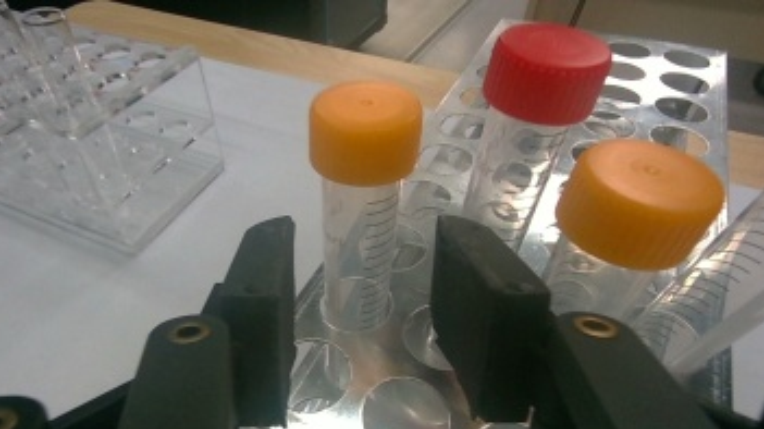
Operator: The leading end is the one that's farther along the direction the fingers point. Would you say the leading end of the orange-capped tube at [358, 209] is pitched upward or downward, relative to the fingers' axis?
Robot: Downward.
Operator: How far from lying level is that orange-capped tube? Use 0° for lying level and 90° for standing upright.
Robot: 90°.
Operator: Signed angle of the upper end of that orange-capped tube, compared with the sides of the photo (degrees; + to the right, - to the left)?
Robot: 2
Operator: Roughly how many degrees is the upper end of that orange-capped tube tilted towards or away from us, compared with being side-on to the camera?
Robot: 45° towards us.
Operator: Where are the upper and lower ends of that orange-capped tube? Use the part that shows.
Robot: [362, 83] and [354, 329]
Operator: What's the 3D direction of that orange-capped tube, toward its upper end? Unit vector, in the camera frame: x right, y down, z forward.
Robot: (0.06, -0.74, -0.67)
